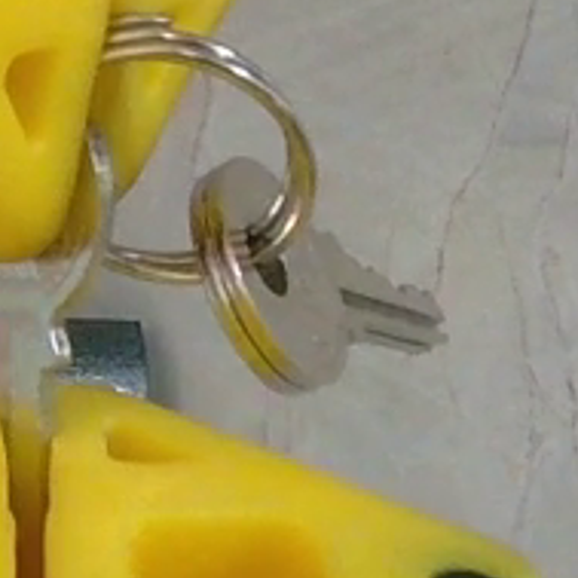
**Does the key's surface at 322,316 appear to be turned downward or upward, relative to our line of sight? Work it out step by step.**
Normal (right, down, forward): x=0.83, y=-0.18, z=-0.53
Result: Upward

